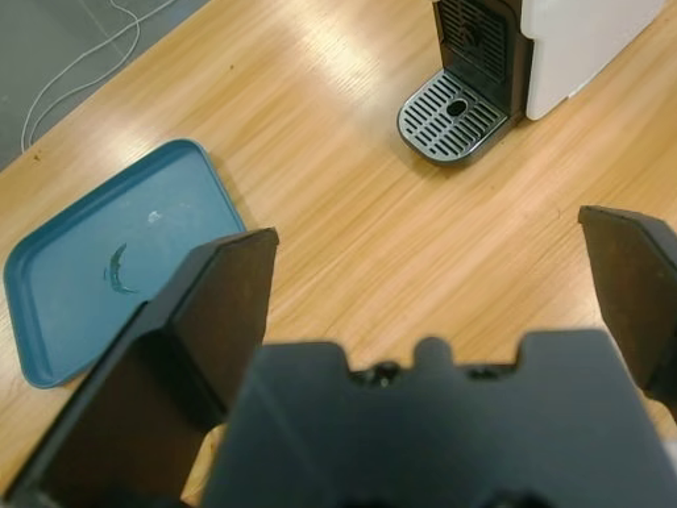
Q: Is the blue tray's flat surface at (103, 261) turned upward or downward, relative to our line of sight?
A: Up
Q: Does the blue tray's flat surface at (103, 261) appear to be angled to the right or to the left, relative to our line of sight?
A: Left
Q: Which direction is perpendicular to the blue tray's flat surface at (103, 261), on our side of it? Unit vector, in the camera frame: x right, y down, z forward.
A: [-0.36, -0.31, -0.88]
